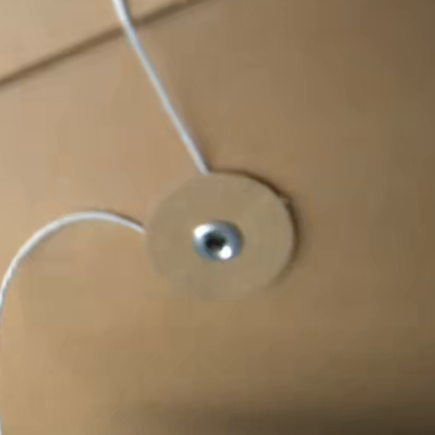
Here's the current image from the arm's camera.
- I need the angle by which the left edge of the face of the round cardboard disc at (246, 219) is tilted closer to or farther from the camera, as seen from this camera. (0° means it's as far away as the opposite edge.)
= Closer by 3°
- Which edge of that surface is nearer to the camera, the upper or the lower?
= Upper
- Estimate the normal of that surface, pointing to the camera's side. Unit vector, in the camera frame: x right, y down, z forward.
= (0.00, 0.51, -0.86)
